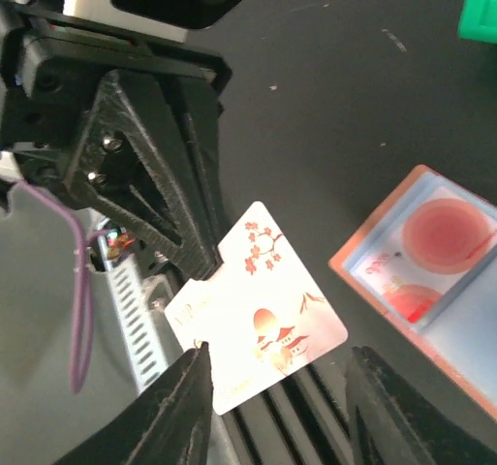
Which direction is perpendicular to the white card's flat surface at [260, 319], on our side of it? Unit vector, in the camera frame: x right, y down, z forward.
[-0.71, -0.06, -0.70]
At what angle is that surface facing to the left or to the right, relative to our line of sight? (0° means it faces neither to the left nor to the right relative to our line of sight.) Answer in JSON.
{"direction": "left", "degrees": 44}
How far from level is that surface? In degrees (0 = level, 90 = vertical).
21°
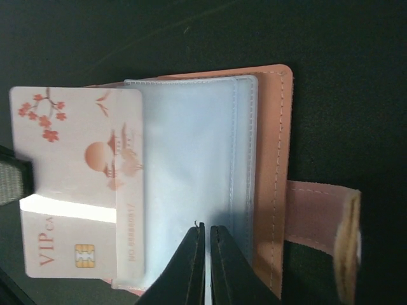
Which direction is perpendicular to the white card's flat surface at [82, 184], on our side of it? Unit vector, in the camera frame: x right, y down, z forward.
[0.07, 0.14, -0.99]
